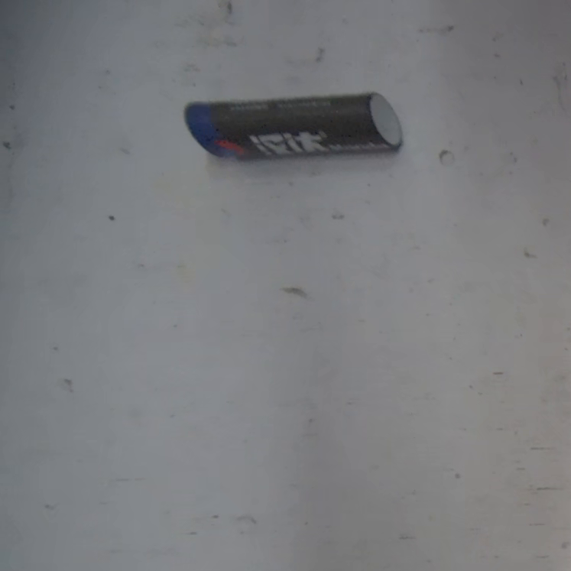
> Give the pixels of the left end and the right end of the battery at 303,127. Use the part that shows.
191,134 and 398,121
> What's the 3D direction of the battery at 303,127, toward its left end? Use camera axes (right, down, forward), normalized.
(-0.70, 0.15, 0.70)
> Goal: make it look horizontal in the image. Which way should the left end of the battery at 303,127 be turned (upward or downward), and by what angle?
Turn it up by 3 deg.
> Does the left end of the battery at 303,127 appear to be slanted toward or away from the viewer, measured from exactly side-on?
Away.
